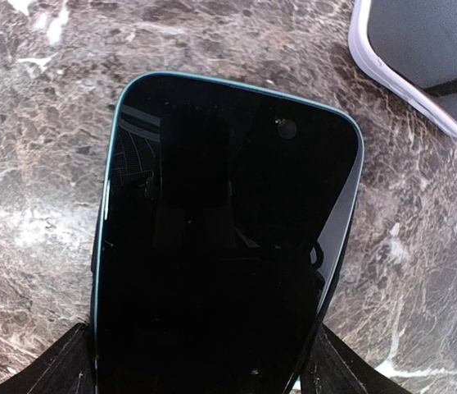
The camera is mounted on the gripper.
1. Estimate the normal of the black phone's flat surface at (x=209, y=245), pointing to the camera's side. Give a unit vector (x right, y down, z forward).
[0.15, 0.07, -0.99]
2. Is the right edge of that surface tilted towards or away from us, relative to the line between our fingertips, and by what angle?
away by 2°
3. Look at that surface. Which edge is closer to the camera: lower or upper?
upper
